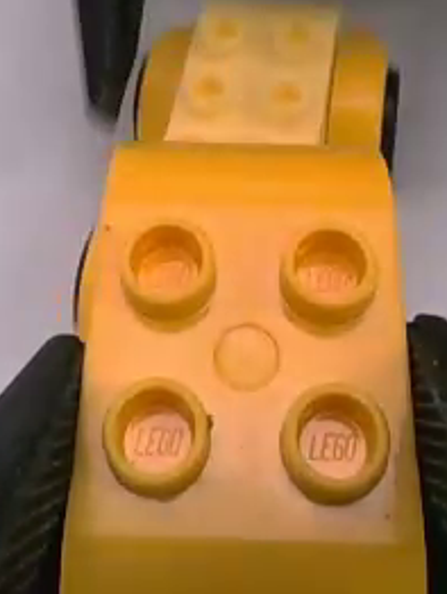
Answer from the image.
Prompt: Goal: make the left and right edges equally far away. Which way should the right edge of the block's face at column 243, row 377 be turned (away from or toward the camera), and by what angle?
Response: Turn it 3° away from the camera

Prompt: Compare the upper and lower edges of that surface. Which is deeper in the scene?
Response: The upper edge

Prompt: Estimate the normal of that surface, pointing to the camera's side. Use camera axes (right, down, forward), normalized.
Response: [-0.06, -0.36, -0.93]

